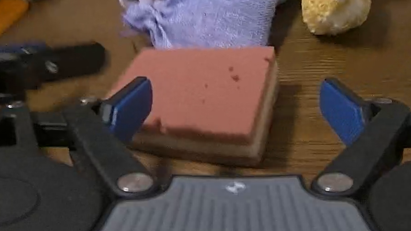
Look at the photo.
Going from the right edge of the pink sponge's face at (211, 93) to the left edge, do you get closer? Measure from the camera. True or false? false
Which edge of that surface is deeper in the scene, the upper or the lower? upper
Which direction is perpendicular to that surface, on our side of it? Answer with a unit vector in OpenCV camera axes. (-0.26, -0.62, -0.74)
